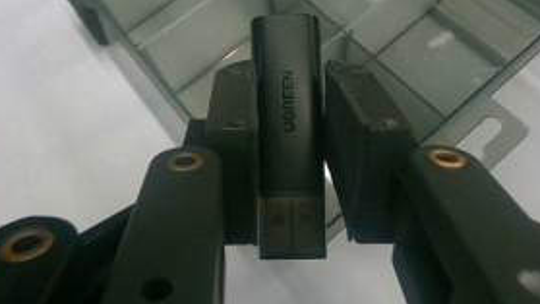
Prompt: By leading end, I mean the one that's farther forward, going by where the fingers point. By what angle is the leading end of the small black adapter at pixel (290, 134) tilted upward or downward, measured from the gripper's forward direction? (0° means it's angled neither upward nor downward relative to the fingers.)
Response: upward by 53 degrees

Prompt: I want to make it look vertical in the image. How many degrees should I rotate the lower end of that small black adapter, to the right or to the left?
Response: turn it to the left by 2 degrees

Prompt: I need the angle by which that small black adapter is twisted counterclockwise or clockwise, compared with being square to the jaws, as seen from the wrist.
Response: counterclockwise by 1 degree

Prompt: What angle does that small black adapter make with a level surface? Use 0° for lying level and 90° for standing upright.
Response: 5 degrees

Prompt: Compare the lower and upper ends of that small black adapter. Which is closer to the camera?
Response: the lower end

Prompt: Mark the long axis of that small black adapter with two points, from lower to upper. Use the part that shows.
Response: (294, 258) and (285, 15)

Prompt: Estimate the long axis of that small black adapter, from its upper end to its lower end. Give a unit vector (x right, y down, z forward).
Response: [0.02, 0.97, -0.22]

